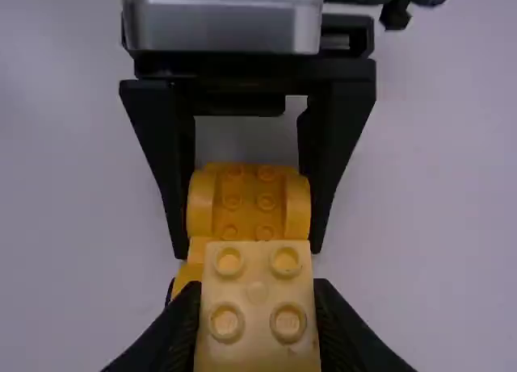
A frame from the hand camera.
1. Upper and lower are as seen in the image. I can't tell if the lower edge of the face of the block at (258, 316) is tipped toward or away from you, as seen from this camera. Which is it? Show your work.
Normal (right, down, forward): [0.00, -0.52, -0.85]
Result: Toward
